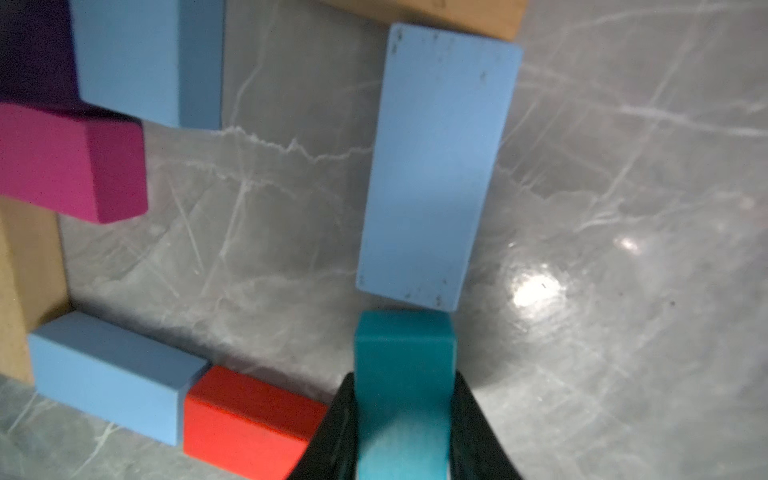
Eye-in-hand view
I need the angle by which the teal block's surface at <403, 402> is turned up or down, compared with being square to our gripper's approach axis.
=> 18 degrees up
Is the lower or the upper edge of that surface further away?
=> Lower
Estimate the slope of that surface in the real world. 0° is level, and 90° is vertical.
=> 11 degrees
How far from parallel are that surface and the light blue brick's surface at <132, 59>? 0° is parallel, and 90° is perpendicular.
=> 10 degrees
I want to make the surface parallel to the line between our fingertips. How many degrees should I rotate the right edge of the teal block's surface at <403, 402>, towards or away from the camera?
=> 0 degrees
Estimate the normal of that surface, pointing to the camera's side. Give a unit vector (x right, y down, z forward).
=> [-0.03, 0.17, -0.99]
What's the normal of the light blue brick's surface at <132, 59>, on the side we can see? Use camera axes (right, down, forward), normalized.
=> [-0.13, 0.31, -0.94]
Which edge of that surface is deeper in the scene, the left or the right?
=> Left
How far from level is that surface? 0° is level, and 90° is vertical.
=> 1 degree
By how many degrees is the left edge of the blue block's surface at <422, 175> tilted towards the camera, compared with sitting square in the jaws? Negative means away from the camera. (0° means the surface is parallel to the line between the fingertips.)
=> -9
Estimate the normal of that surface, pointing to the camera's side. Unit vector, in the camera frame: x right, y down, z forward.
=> [-0.17, 0.28, -0.94]
